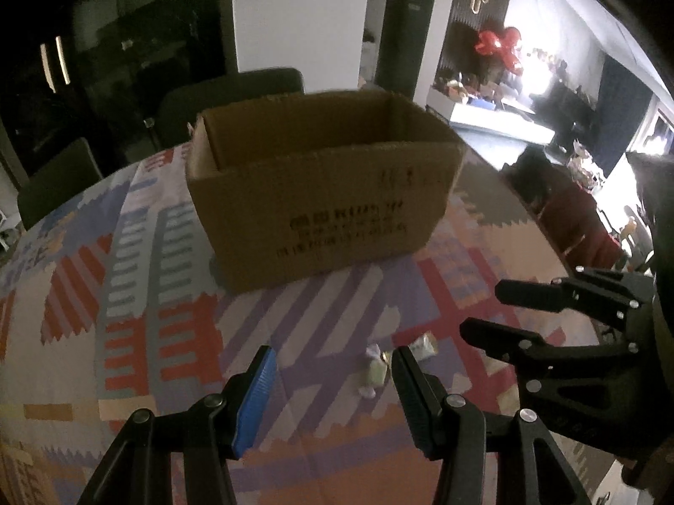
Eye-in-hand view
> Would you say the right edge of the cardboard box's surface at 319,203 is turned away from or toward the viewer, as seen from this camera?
away from the viewer
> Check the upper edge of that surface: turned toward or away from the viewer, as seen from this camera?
toward the viewer
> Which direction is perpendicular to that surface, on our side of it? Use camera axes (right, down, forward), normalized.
x=0.31, y=0.77, z=-0.56
